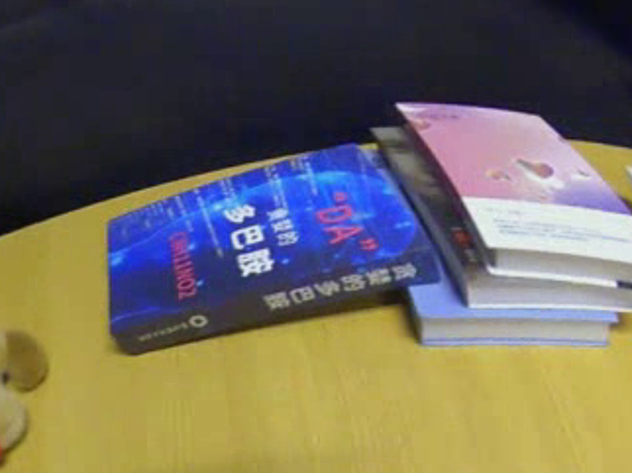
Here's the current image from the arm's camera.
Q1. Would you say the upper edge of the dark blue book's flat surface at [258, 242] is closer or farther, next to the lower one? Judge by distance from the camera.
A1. farther

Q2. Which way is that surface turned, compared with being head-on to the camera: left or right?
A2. left

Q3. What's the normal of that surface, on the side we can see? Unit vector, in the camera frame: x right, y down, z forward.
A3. (-0.31, -0.71, -0.63)

